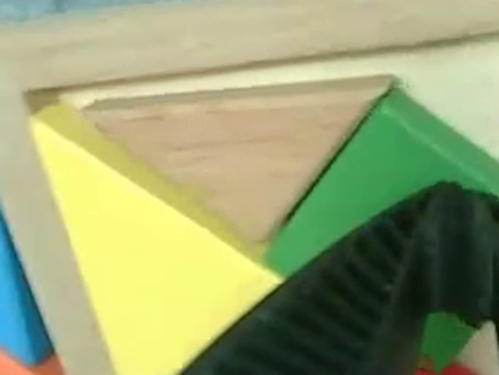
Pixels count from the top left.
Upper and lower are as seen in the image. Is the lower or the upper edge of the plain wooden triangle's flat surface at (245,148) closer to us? upper
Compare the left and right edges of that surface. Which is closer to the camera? right
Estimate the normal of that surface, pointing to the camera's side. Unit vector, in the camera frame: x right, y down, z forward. (-0.36, 0.43, -0.83)
